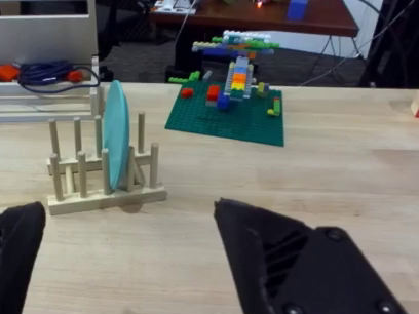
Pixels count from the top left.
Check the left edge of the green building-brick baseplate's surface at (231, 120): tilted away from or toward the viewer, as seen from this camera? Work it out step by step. Normal (right, down, forward): [0.13, -0.79, -0.60]
Result: Toward the viewer
